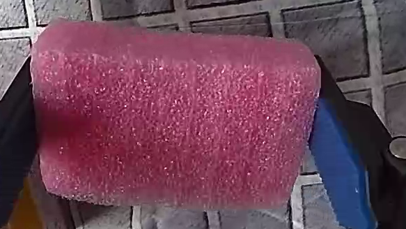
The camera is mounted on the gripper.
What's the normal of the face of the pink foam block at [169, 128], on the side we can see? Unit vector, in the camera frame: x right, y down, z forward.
[0.02, 0.45, -0.89]

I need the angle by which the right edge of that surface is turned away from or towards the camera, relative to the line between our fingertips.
2 degrees towards.

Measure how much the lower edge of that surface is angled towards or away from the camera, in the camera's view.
28 degrees away.

